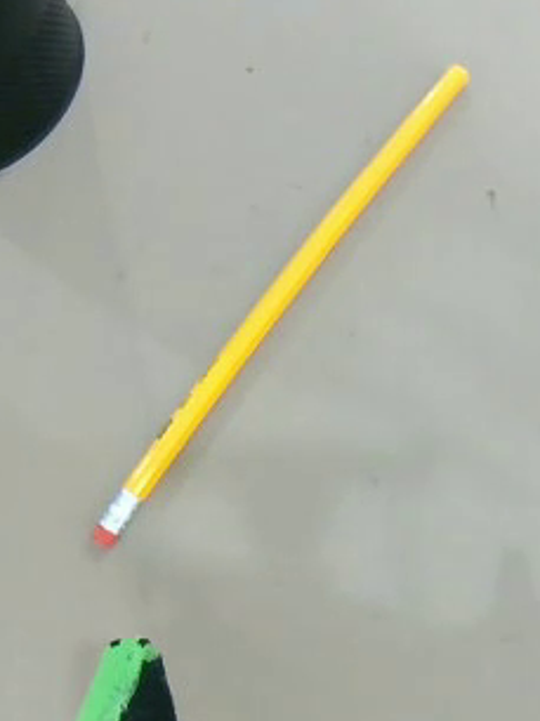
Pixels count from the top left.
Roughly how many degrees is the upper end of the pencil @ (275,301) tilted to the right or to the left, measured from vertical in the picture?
Right by 37 degrees.
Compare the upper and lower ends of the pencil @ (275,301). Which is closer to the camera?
Lower.
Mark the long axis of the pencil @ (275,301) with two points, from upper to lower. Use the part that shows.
(463,67) and (98,545)
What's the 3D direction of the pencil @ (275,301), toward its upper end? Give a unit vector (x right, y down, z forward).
[0.59, -0.79, 0.16]
